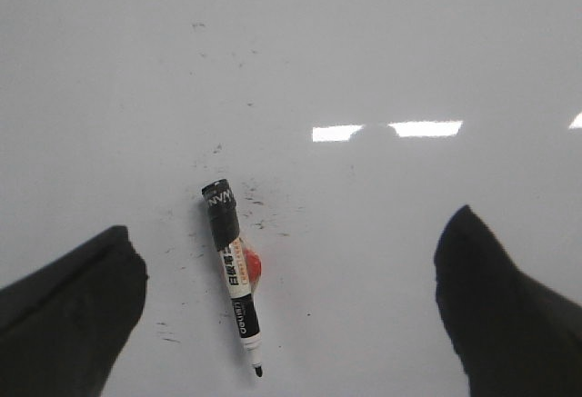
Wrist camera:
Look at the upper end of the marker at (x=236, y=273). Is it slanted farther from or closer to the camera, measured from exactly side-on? closer
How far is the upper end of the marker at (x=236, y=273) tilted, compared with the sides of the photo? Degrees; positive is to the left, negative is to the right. 12
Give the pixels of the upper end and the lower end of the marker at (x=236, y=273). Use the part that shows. (x=216, y=180) and (x=258, y=377)
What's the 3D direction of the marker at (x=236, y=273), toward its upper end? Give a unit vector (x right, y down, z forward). [-0.20, -0.96, -0.19]
